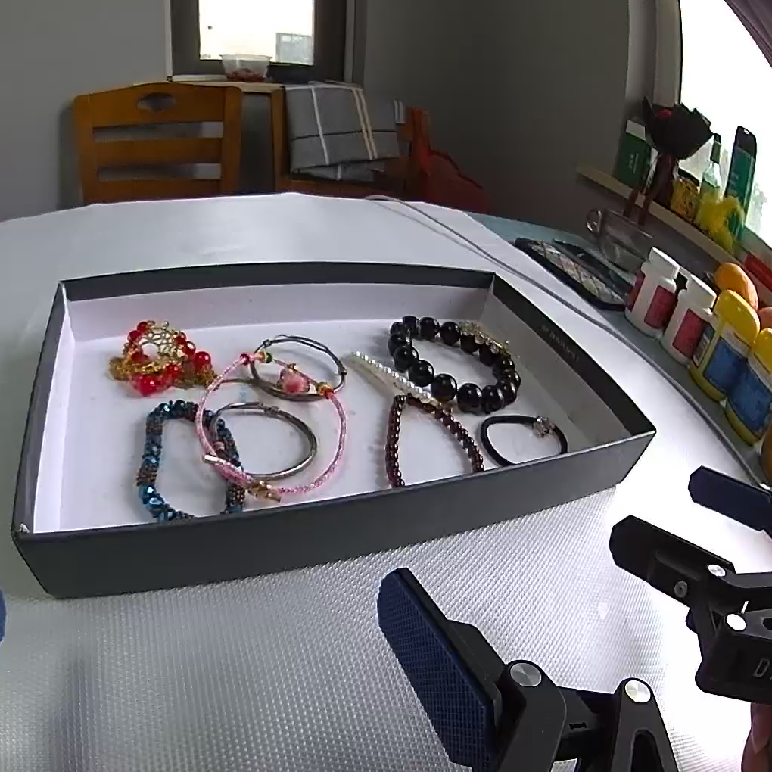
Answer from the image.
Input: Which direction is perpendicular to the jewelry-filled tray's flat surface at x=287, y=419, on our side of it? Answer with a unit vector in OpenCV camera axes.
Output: x=0.24, y=-0.78, z=-0.57
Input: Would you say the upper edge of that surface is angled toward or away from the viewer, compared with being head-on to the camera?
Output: away from the viewer
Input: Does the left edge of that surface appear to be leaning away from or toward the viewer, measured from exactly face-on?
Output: toward the viewer
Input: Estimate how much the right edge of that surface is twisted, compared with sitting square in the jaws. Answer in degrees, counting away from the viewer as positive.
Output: -2
